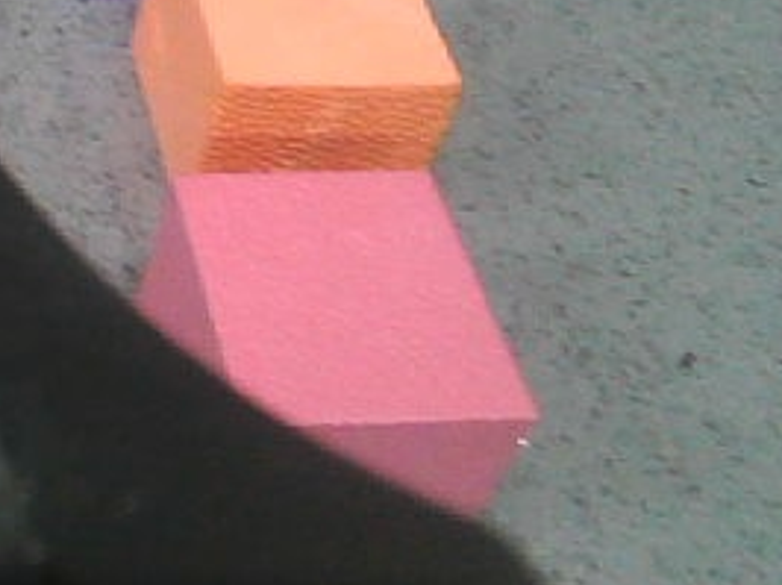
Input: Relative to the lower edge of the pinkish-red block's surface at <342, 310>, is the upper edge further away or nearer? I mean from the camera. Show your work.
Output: Normal (right, down, forward): (0.27, -0.54, -0.80)
Result: further away
